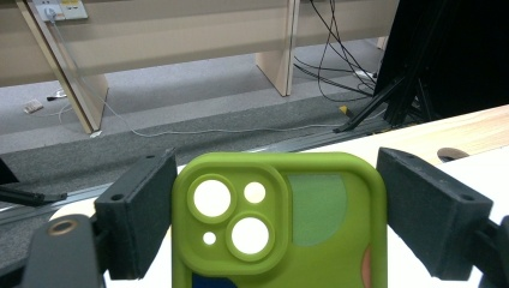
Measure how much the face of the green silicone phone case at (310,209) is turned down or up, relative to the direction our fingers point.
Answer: Up by 18°.
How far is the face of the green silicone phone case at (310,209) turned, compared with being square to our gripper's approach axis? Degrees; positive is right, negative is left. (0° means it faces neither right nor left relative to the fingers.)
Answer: 1
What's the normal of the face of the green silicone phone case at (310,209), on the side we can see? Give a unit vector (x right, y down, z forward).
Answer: x=0.02, y=0.00, z=-1.00
